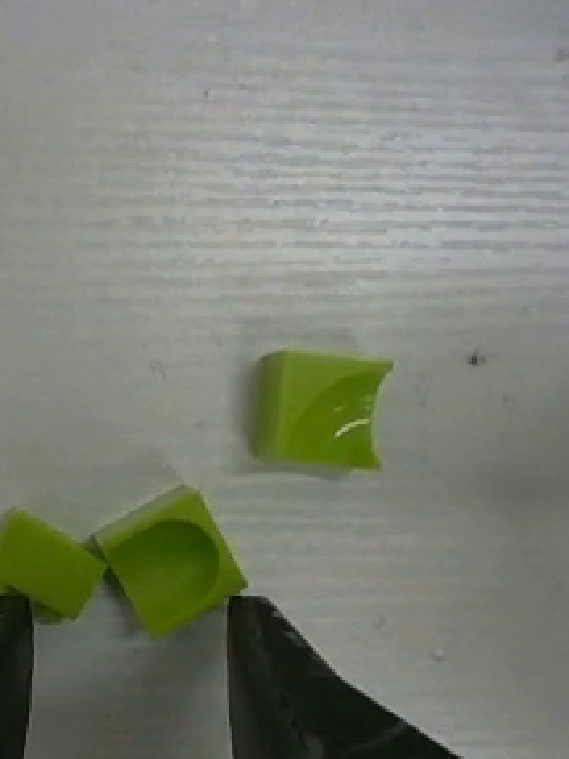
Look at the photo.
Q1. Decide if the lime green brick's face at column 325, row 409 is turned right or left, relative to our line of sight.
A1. right

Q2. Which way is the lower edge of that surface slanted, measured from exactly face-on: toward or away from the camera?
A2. away

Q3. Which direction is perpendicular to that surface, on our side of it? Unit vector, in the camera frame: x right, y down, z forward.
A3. x=0.40, y=0.12, z=-0.91

